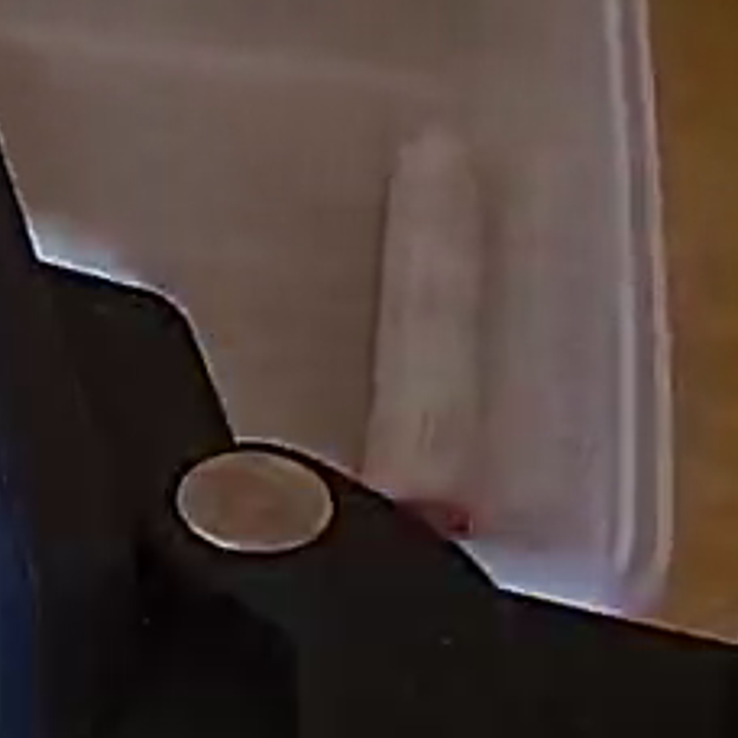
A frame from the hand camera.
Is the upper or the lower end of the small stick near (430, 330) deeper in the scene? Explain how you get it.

Ends: lower (417, 539); upper (436, 121)
Axis, upper to lower (right, down, forward): [-0.04, 0.78, -0.63]
Result: Upper

